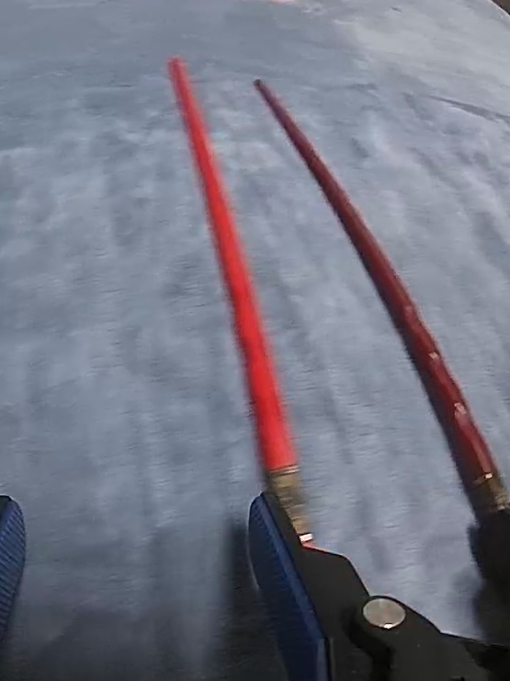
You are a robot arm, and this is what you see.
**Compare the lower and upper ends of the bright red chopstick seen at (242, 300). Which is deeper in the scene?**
The upper end.

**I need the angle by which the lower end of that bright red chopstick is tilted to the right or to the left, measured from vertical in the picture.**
14 degrees to the right.

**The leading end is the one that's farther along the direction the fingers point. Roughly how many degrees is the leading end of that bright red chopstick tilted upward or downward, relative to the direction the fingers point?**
42 degrees upward.

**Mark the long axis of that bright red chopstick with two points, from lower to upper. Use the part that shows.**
(294, 545) and (174, 59)

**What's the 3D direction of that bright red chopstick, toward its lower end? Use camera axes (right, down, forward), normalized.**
x=0.20, y=0.83, z=-0.52

